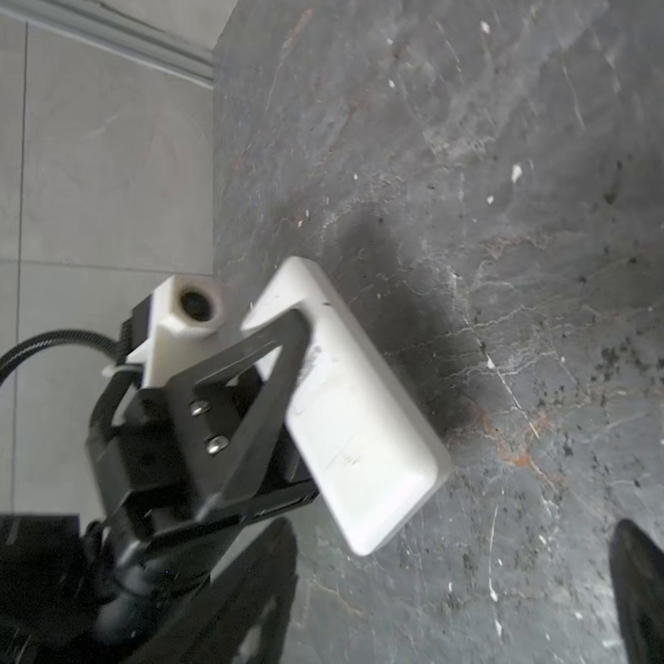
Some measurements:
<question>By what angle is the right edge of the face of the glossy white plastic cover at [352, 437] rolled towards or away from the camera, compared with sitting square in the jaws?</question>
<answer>Towards the camera by 29°.</answer>
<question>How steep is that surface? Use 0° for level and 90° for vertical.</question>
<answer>18°.</answer>
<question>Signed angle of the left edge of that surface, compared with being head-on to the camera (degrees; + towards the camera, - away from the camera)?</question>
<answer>-42</answer>
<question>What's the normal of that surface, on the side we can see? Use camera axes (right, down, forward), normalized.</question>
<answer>(-0.71, -0.10, -0.70)</answer>
